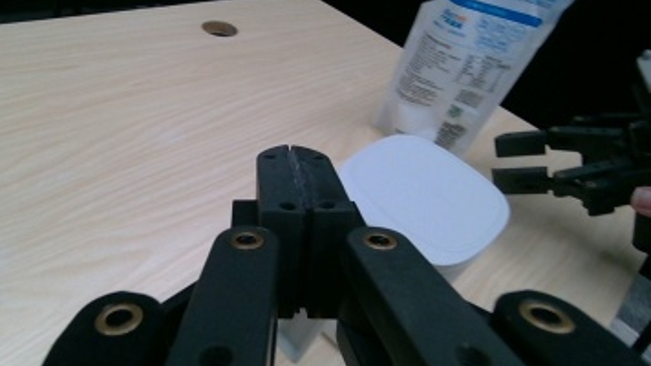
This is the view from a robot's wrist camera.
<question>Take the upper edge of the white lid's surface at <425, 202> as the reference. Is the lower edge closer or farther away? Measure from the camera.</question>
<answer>closer</answer>
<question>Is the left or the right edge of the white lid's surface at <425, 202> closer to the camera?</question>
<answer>left</answer>
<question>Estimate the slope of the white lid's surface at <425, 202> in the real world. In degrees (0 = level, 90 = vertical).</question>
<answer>5 deg</answer>
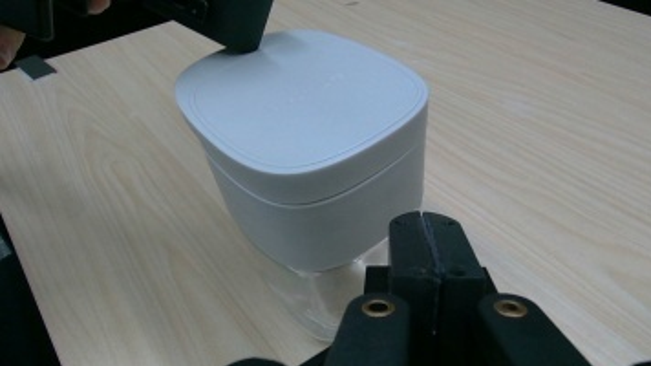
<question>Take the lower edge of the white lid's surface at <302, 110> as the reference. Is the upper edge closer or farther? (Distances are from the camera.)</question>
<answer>farther</answer>
